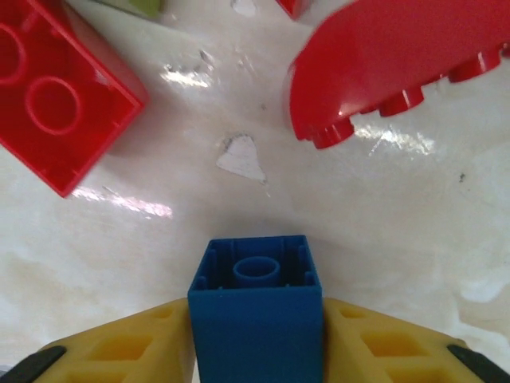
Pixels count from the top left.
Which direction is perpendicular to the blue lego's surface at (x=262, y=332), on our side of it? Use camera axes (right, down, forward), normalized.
(-0.02, 0.20, -0.98)
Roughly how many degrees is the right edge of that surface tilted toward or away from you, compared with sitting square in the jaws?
toward by 2 degrees
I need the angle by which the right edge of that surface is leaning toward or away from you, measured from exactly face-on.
0 degrees
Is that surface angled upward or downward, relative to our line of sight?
down
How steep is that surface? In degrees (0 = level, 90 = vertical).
3 degrees
